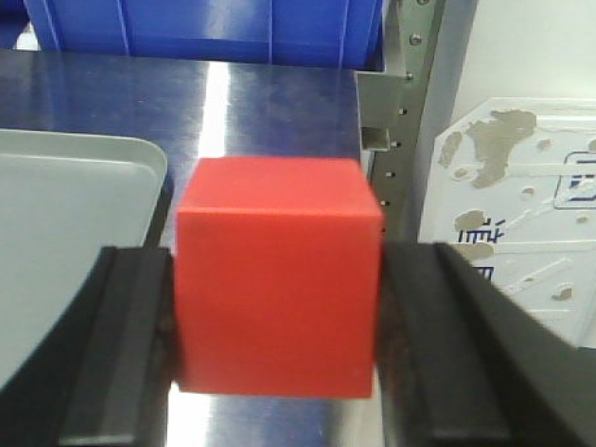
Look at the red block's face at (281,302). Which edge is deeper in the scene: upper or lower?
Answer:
the lower edge
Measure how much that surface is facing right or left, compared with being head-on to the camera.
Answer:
4 deg right
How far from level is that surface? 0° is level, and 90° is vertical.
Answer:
75 deg
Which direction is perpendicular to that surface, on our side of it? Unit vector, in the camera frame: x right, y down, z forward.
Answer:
x=0.08, y=0.48, z=-0.87
